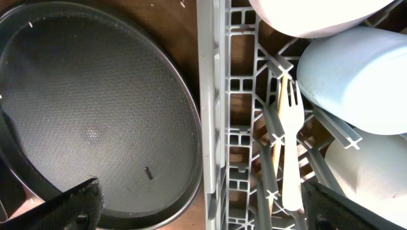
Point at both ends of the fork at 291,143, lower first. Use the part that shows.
291,210 and 290,80
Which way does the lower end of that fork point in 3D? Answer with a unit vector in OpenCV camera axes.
(0.16, 0.92, 0.36)
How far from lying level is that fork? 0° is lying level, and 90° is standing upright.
3°
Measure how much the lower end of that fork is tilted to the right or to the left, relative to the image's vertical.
0°
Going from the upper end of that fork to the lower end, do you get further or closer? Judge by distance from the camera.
further
